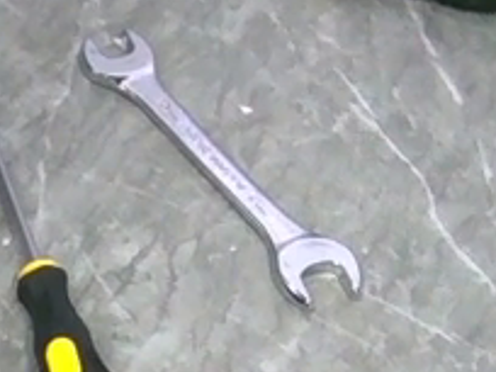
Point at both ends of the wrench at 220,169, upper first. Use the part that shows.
91,34 and 346,303

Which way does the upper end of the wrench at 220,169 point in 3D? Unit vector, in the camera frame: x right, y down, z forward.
x=-0.64, y=-0.67, z=0.39

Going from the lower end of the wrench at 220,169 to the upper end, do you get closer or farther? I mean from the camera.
Farther.

